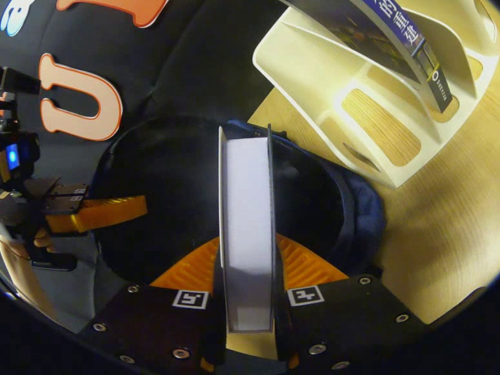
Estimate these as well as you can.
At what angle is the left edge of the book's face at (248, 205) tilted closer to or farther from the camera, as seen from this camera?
Farther from the camera by 7 degrees.

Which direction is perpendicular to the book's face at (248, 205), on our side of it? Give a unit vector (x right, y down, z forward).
x=-0.10, y=-0.13, z=-0.99

